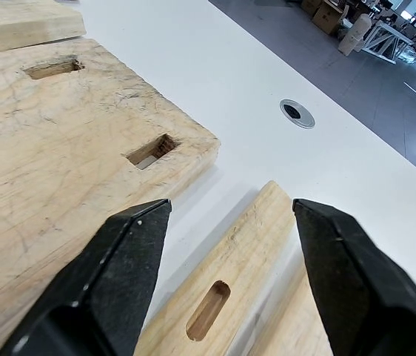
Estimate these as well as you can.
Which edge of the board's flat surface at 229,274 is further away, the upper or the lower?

The upper edge.

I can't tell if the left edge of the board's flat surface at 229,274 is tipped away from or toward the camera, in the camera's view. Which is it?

Toward the camera.

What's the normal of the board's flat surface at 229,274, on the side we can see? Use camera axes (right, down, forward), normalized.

(0.30, -0.59, -0.75)

